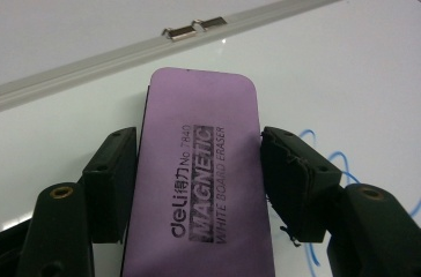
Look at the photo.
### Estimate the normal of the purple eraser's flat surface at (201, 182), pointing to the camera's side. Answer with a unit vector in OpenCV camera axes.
[0.17, -0.37, -0.91]

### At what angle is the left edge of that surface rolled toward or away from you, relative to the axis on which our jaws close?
toward by 3°

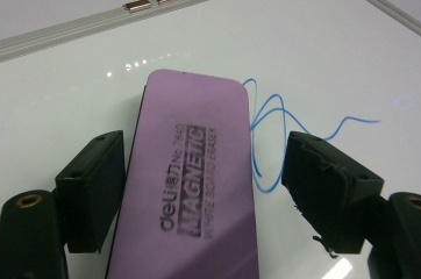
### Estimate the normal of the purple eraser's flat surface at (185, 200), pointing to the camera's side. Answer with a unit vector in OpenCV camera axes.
[0.14, -0.49, -0.86]

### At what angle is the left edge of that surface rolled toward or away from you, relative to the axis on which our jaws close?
toward by 2°

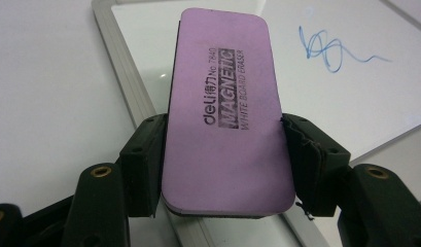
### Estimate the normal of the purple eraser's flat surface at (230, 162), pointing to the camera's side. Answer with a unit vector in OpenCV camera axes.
[0.12, -0.24, -0.96]

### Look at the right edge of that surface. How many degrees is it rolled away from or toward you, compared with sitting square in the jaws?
away by 5°

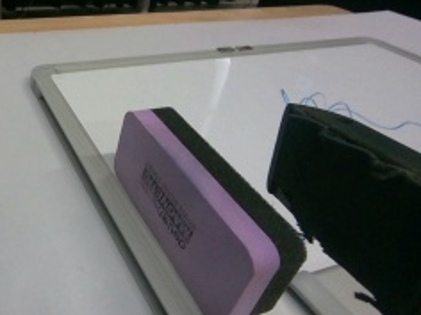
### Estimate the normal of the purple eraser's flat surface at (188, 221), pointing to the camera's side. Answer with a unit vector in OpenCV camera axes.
[-0.77, 0.12, -0.63]

